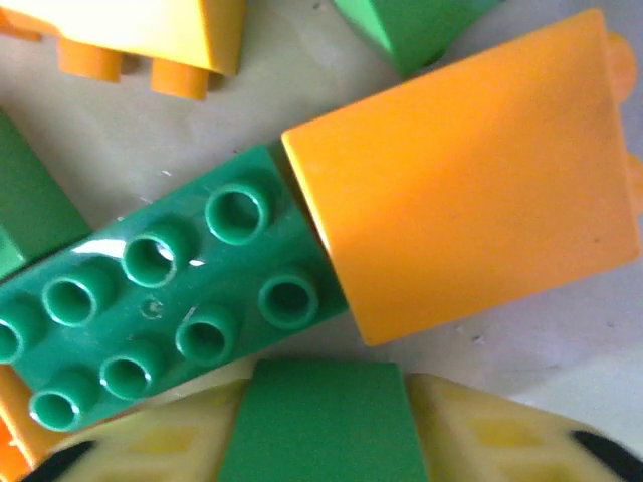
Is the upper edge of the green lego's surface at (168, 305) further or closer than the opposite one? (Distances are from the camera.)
closer
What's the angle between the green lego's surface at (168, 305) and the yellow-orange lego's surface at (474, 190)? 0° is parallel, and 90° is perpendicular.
1 deg
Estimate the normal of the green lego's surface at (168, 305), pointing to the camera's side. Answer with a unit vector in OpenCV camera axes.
[-0.04, 0.27, -0.96]
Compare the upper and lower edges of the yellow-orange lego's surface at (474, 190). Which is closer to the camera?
the upper edge
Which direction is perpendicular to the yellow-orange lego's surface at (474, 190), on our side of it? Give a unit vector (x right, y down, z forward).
[-0.05, 0.28, -0.96]
